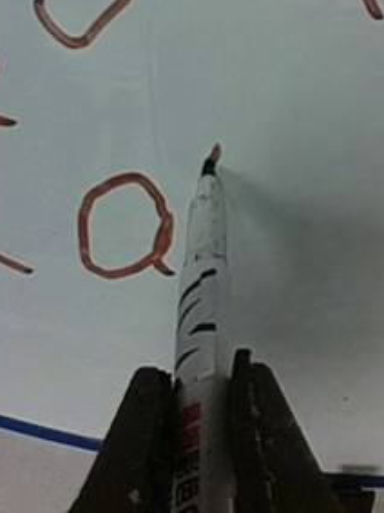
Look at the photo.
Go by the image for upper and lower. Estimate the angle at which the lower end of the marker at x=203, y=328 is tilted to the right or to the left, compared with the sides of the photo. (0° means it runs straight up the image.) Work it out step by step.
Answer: Ends: lower x=199, y=512; upper x=207, y=145
Result: Left by 1°
